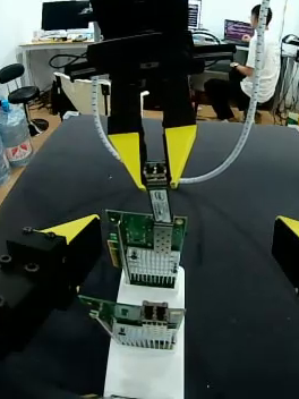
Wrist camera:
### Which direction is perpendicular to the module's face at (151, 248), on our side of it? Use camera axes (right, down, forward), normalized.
x=-0.16, y=0.66, z=-0.74

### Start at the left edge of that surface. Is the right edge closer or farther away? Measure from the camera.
Closer.

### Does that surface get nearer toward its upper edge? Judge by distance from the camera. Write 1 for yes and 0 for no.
1

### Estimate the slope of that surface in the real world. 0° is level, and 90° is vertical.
86°.

